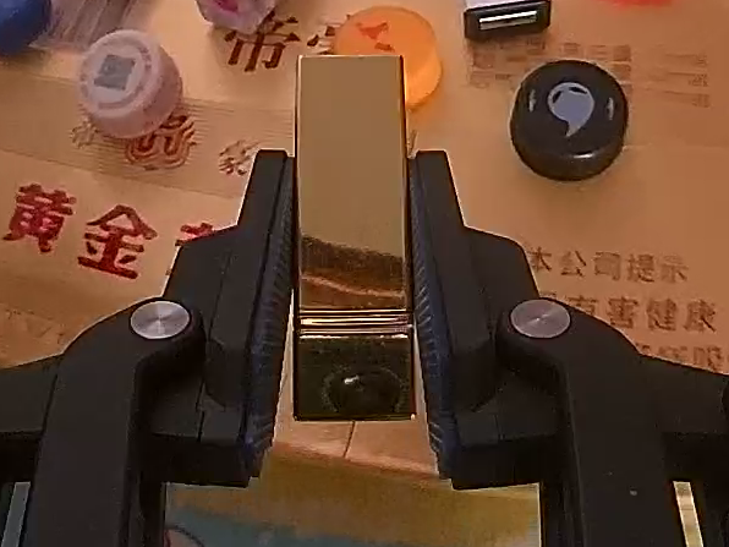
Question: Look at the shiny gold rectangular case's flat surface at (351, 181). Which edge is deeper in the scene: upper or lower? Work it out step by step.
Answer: Normal (right, down, forward): [-0.10, -0.37, -0.92]
Result: The upper edge

